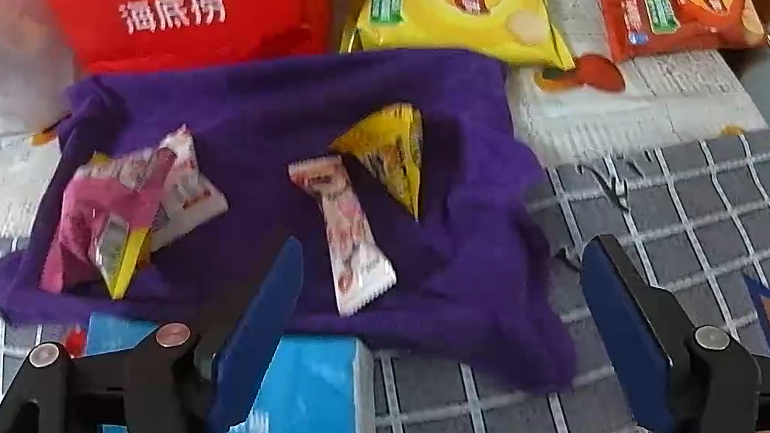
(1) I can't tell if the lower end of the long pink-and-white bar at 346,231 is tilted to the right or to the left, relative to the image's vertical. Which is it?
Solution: Right.
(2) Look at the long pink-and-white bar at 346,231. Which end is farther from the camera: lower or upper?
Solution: The upper end.
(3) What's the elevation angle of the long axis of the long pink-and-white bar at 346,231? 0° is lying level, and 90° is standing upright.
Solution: 9 deg.
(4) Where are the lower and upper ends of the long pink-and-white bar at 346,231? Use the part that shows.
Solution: 372,307 and 322,155
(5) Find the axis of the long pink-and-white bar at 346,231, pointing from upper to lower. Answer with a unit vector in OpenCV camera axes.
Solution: (0.29, 0.70, -0.65)
